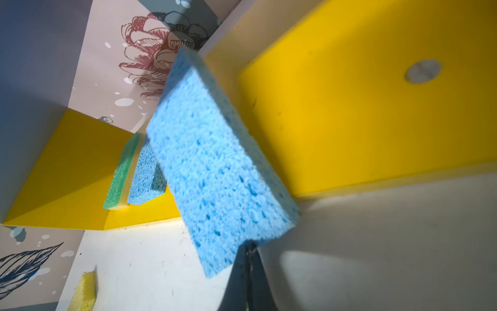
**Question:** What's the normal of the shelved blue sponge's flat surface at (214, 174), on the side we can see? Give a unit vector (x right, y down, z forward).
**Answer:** x=-0.56, y=-0.02, z=-0.83

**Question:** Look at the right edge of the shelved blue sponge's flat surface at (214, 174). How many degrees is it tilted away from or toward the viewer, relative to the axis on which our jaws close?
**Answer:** toward by 35°

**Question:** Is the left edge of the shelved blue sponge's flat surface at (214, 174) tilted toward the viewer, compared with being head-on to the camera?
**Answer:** no

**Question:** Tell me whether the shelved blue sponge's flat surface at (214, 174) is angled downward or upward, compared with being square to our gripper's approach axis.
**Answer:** up

